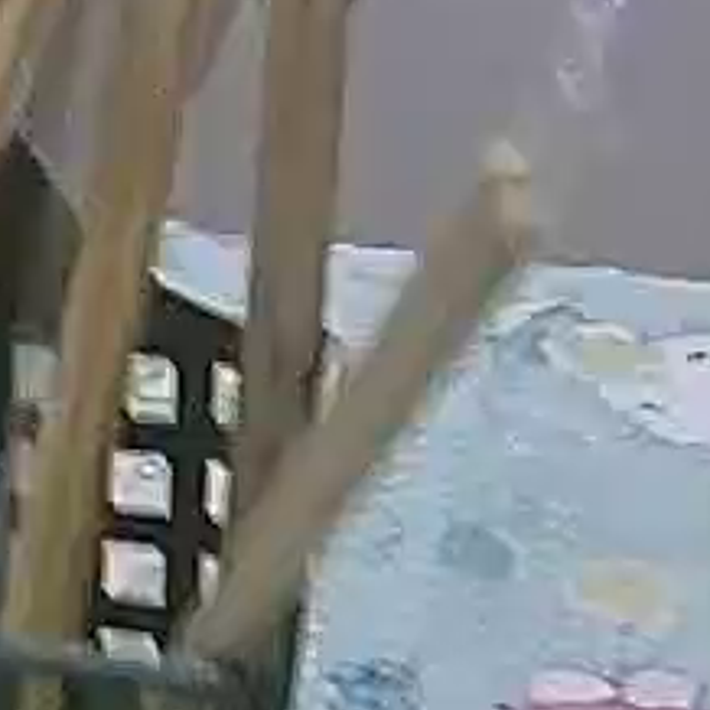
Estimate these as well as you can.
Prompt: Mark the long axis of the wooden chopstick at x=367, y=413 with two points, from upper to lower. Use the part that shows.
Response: x=534, y=162 and x=195, y=662

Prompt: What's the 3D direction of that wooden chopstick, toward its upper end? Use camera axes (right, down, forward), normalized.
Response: [0.43, -0.66, -0.62]

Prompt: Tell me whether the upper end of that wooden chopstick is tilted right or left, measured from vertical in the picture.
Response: Right

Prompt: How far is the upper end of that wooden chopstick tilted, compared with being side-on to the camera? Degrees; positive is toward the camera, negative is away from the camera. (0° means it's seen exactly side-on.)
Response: 40

